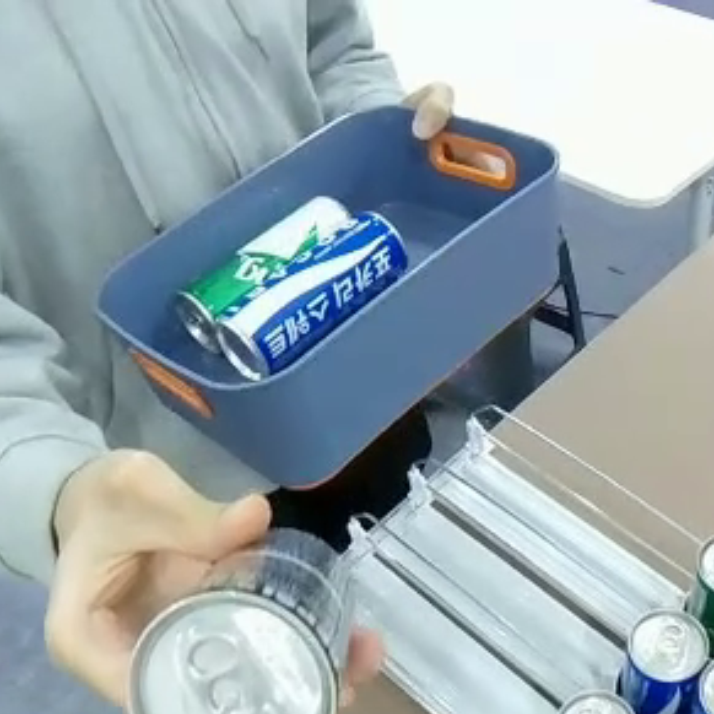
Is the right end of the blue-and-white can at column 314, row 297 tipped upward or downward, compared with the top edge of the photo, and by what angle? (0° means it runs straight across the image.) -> 38° up
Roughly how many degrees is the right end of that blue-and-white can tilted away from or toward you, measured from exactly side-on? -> 24° away
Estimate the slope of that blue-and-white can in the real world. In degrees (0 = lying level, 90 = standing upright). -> 0°
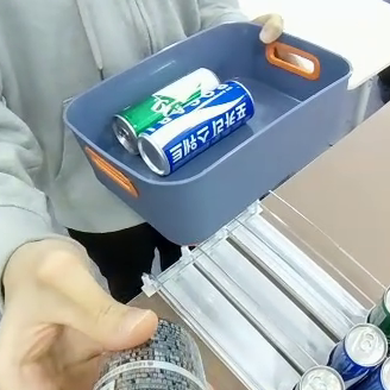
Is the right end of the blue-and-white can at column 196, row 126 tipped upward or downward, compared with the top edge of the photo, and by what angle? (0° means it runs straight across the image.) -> 34° up
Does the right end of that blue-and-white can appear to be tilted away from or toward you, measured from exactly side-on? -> away
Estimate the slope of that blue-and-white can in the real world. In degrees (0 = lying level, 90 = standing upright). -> 1°
